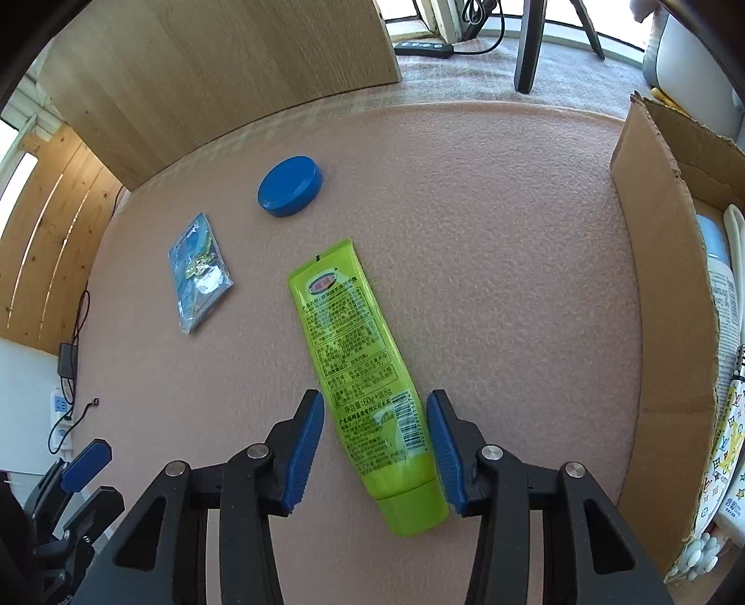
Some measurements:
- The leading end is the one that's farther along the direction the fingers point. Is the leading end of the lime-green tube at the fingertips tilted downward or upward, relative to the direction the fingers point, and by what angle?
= 48° up.
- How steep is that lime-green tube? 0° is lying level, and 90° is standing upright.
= 5°.
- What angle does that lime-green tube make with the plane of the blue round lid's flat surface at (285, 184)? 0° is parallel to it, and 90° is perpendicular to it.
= 7°.
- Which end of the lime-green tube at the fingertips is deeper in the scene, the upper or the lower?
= Upper.
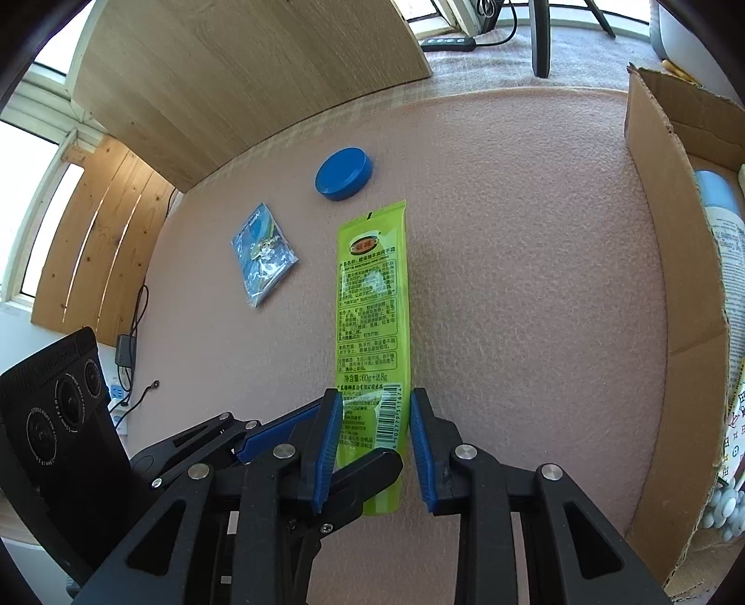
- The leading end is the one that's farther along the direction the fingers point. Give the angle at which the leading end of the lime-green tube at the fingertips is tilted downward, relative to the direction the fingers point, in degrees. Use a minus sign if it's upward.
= -61
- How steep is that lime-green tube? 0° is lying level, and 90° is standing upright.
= 1°.
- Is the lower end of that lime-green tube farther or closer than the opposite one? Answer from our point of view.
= Closer.
